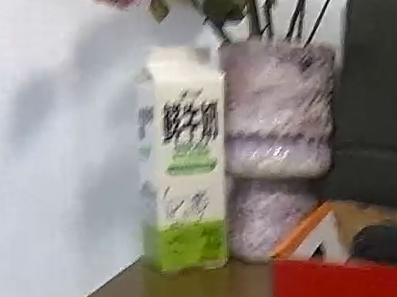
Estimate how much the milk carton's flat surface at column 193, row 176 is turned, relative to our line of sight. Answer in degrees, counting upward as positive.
-5

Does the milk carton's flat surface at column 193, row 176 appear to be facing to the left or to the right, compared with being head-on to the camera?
Right

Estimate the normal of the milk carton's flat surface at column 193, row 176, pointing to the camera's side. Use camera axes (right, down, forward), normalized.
[0.35, 0.04, -0.94]

